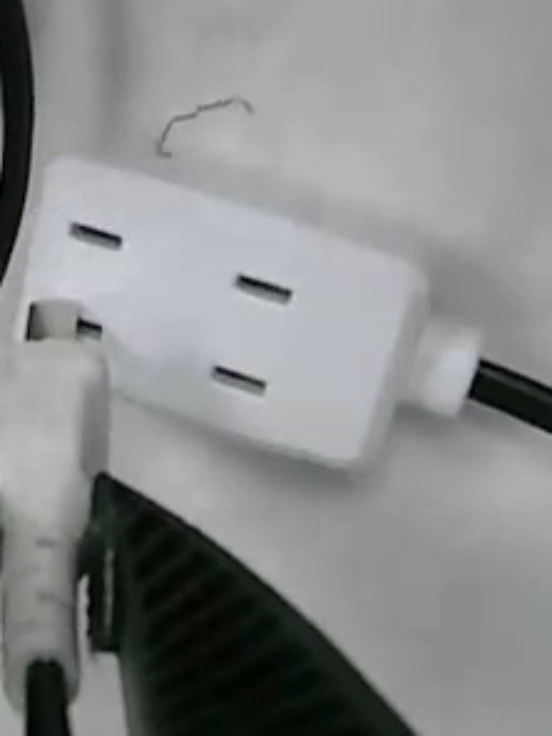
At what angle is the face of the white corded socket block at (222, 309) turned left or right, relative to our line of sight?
13 degrees left
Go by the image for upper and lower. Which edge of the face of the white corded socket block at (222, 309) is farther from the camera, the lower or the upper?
The lower edge
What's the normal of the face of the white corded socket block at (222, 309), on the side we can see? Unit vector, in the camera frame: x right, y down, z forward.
(-0.17, 0.28, -0.95)
